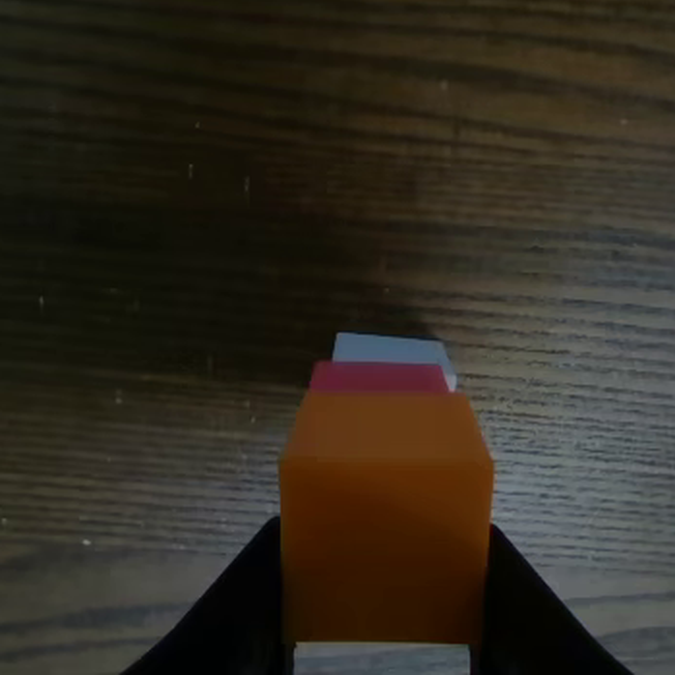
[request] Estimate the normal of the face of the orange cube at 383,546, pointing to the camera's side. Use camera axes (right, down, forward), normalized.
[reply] [-0.07, 0.17, -0.98]
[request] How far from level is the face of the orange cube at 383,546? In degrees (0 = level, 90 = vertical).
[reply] 5°
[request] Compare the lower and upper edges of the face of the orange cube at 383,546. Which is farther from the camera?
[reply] lower
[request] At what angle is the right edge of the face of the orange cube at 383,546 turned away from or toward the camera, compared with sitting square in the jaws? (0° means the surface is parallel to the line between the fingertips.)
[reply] 3° away
